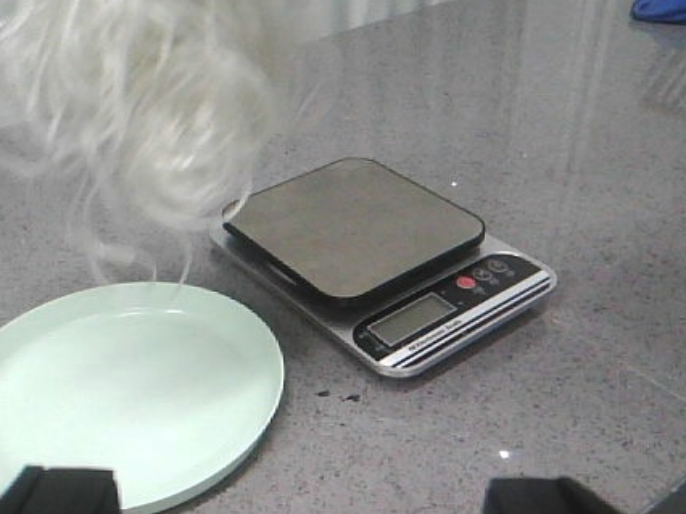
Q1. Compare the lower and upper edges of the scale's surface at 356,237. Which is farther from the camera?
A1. The upper edge.

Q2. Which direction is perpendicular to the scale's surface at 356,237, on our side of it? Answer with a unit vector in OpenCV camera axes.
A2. [0.02, -0.83, -0.56]

